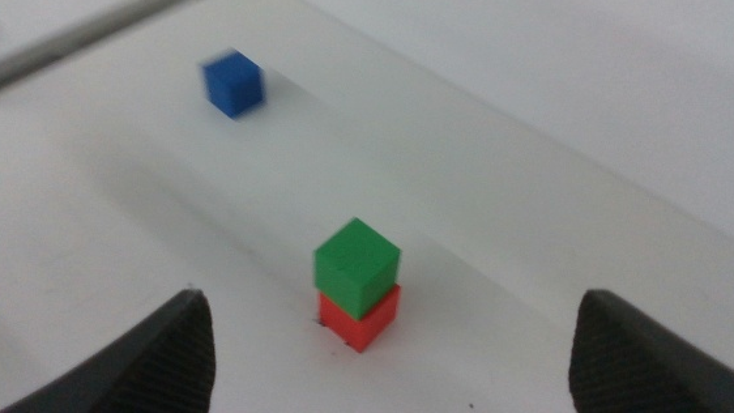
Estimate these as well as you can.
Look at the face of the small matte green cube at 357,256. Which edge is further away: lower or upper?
The upper edge.
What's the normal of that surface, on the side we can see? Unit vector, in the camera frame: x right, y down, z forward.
x=0.06, y=-0.60, z=-0.80
